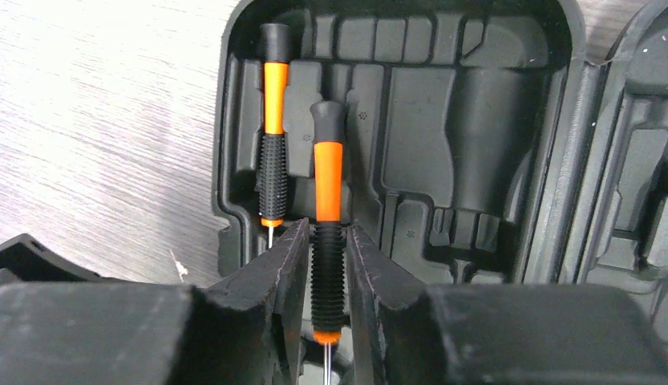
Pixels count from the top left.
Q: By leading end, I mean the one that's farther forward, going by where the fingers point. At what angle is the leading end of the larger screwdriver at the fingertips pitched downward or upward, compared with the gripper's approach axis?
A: 35° upward
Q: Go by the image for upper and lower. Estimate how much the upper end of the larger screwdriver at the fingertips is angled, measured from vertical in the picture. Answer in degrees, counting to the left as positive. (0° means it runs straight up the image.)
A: 0
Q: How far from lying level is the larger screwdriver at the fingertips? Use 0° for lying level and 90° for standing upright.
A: 16°
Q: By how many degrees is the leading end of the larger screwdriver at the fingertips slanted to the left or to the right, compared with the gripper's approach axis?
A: 0°
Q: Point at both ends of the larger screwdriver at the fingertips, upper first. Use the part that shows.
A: (x=328, y=101) and (x=327, y=384)
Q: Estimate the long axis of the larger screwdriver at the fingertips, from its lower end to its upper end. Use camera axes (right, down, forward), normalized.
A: x=0.00, y=-1.00, z=0.09
